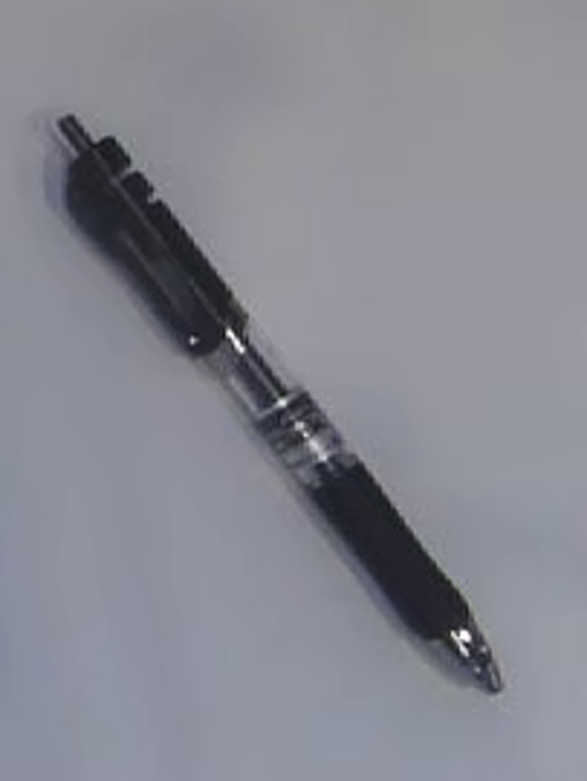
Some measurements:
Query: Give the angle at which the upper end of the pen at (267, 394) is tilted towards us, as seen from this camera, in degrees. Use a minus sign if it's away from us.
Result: 6
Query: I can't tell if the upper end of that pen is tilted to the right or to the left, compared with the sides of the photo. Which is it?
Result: to the left
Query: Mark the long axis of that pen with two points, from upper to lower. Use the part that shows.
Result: (55, 125) and (501, 689)
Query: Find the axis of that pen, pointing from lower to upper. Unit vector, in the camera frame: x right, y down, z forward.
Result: [-0.58, -0.80, -0.11]
